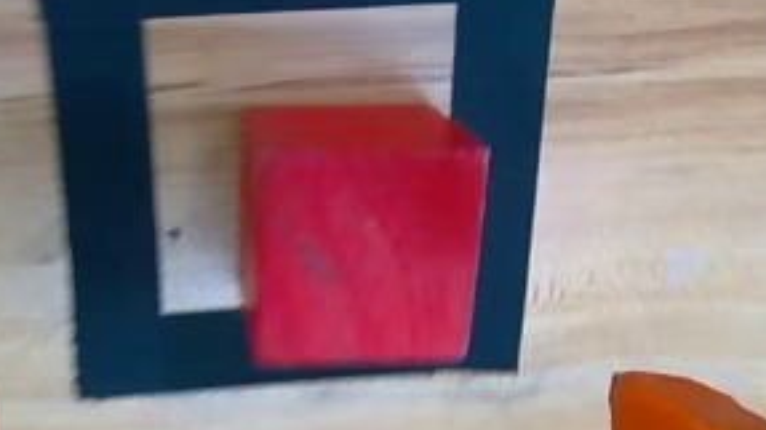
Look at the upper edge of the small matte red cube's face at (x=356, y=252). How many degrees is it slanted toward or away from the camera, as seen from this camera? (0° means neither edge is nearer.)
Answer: toward by 21 deg
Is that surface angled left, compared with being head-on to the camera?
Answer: no
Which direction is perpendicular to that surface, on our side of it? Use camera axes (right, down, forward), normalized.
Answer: (0.17, 0.33, -0.93)
